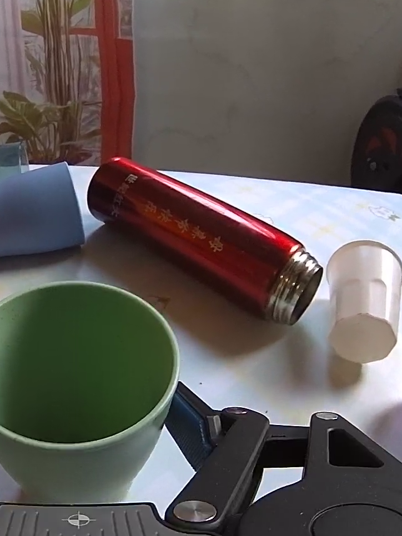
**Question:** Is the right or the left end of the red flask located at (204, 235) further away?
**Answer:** The left end

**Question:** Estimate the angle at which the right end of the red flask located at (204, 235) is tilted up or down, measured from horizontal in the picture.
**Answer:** Down by 31°

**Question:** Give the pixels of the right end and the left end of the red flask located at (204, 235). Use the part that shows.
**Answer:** (310, 304) and (94, 172)

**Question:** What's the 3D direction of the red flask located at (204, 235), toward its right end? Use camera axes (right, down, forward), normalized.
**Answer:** x=0.76, y=0.50, z=-0.42

